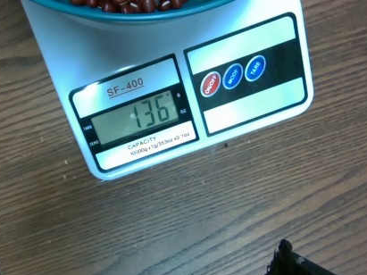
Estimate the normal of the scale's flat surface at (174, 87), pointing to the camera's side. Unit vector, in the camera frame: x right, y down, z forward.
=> [0.21, 0.22, -0.95]
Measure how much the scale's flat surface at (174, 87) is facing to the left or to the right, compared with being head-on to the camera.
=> To the right by 10°.
